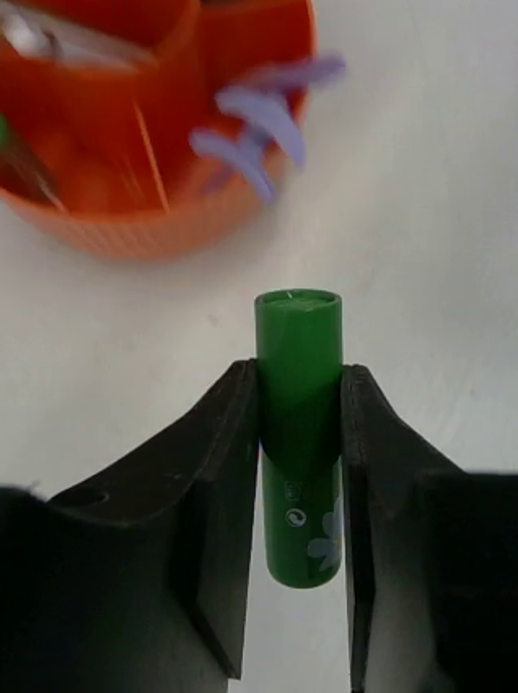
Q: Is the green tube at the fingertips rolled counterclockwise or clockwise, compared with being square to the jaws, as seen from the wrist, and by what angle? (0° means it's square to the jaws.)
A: 0°.
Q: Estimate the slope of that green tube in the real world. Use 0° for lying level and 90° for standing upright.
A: 22°.
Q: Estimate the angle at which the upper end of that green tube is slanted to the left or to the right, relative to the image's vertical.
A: 1° to the left.
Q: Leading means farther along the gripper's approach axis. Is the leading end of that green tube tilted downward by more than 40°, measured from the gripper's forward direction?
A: No.
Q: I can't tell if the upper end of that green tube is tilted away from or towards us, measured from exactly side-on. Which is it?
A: Towards us.
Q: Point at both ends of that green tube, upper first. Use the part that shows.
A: column 298, row 290 and column 303, row 587
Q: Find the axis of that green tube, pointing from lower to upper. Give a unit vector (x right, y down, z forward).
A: x=-0.03, y=-0.96, z=-0.28
